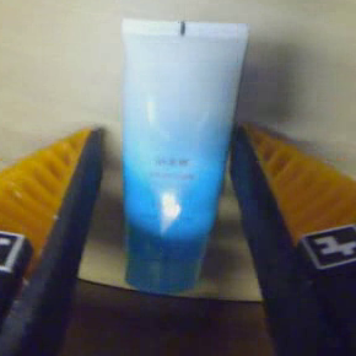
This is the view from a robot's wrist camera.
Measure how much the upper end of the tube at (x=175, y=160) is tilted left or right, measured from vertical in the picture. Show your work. Ends: upper (x=188, y=21); lower (x=159, y=292)
Result: 6° right
